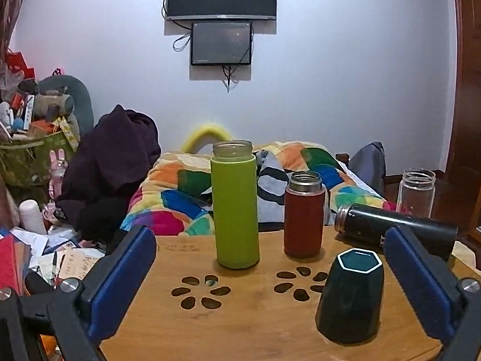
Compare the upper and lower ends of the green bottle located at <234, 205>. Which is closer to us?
the upper end
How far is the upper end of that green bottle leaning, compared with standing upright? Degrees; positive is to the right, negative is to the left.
0
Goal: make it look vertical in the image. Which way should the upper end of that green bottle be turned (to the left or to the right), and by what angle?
turn it to the right by 3°
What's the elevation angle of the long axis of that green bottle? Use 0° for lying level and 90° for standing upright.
89°
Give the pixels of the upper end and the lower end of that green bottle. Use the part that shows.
<231, 140> and <239, 269>
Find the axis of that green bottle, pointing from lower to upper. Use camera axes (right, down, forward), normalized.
[-0.04, -0.95, -0.30]
